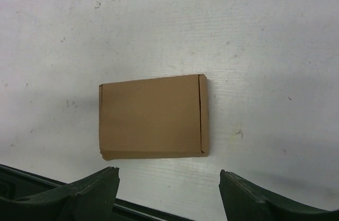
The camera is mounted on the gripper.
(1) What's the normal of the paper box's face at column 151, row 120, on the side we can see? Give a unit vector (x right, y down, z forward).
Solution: x=-0.32, y=0.00, z=-0.95
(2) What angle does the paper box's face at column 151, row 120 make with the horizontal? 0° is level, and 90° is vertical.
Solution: 2 degrees
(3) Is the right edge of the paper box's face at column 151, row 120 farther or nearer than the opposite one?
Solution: nearer
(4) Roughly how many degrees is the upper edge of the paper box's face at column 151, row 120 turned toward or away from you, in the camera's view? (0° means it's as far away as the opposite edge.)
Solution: 2 degrees toward
